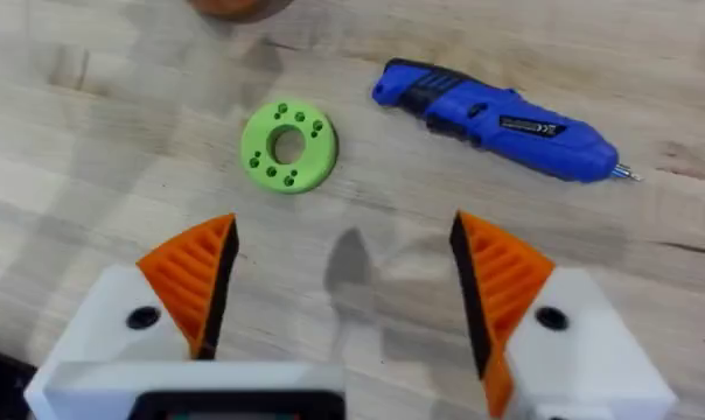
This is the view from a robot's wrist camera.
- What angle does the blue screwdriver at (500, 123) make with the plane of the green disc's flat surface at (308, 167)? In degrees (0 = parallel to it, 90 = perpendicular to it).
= 3 degrees.
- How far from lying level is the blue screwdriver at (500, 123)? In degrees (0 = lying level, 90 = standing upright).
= 3 degrees.
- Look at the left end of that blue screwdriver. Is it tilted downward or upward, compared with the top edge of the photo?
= Up.
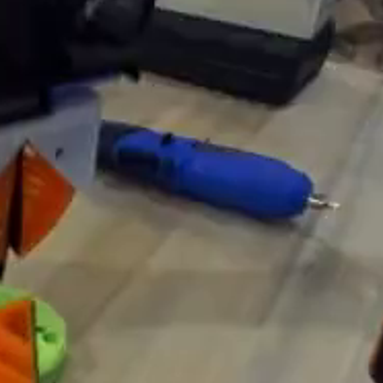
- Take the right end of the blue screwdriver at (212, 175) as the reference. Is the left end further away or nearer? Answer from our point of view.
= Further away.
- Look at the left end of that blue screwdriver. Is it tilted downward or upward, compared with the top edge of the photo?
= Up.
